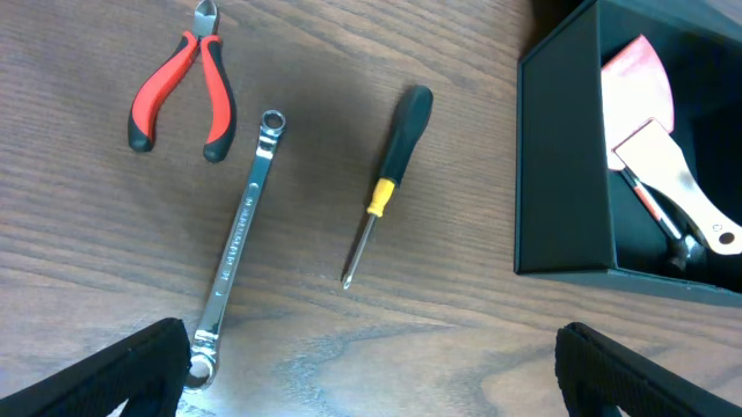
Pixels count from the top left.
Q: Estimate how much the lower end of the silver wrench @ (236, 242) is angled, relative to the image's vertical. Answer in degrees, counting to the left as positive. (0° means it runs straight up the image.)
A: 17
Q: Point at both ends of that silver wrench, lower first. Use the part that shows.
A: (190, 391) and (278, 111)
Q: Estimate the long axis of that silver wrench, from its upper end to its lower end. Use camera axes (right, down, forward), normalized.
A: (-0.22, 0.94, -0.25)
